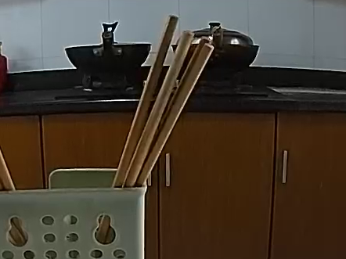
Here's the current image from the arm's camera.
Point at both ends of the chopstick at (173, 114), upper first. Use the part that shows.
(207, 42) and (139, 186)
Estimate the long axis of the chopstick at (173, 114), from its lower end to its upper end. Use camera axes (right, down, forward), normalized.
x=0.39, y=-0.82, z=-0.42
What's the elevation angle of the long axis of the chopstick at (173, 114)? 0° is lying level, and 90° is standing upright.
60 deg
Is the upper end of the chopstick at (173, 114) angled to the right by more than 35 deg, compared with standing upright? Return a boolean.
False
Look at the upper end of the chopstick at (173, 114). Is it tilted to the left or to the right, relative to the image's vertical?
Right
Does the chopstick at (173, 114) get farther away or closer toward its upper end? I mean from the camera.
Closer
